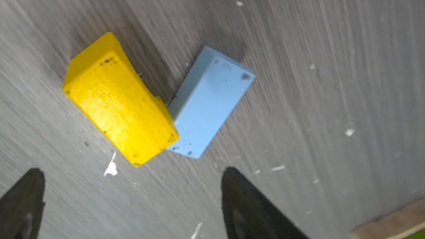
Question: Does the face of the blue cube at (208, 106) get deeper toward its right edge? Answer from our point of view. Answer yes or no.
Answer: Yes.

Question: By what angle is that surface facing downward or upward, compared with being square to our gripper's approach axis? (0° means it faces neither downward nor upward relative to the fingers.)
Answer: 4° up.

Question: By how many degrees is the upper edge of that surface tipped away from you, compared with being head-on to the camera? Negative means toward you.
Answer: -37

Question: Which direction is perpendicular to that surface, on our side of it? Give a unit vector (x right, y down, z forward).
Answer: [0.41, 0.59, -0.70]

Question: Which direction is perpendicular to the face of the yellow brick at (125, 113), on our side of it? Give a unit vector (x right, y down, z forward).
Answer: [0.39, 0.58, -0.71]

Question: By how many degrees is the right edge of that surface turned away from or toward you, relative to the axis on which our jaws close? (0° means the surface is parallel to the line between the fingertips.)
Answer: 5° away.

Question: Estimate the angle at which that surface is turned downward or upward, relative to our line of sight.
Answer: 36° down.

